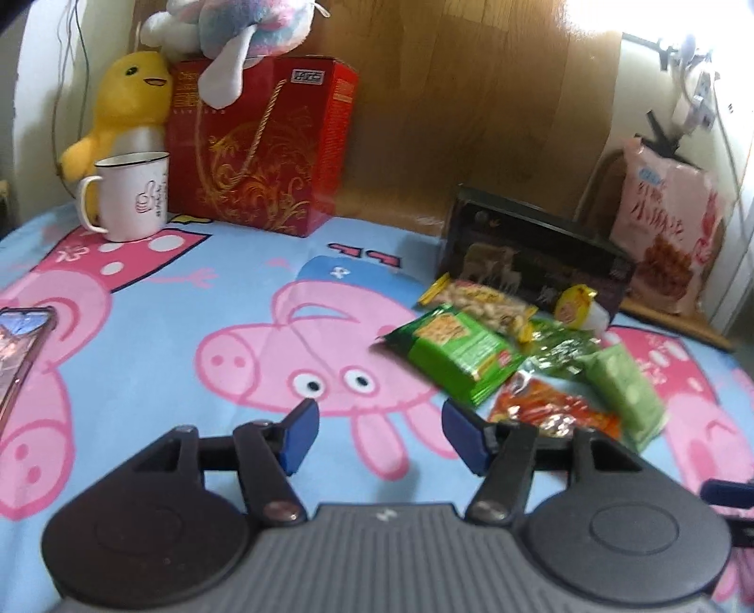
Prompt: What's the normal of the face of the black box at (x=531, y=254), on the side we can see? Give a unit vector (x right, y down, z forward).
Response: (-0.17, 0.44, -0.88)

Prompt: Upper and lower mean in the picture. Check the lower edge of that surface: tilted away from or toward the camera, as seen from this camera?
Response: Away

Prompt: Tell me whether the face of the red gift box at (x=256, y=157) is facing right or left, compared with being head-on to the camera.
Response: Left

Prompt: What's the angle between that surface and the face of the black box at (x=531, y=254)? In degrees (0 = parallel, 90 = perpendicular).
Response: 3°

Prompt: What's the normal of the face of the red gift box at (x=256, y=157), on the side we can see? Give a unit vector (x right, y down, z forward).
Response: (-0.15, 0.48, -0.87)

